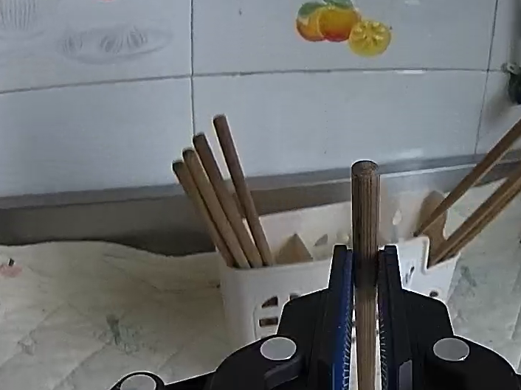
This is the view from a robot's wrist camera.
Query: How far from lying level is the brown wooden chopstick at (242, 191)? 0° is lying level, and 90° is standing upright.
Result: 75°
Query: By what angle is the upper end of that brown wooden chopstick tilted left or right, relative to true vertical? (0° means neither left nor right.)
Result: left by 15°
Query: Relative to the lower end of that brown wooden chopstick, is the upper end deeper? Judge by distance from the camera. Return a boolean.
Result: false
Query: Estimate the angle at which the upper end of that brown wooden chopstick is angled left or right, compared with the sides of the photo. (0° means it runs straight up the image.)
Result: left by 19°
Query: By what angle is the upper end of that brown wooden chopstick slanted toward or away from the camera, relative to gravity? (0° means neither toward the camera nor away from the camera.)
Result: toward by 2°
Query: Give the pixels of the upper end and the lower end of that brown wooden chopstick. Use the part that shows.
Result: (217, 115) and (270, 266)
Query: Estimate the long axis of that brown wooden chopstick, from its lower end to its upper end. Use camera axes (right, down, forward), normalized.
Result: [-0.27, -0.82, -0.51]
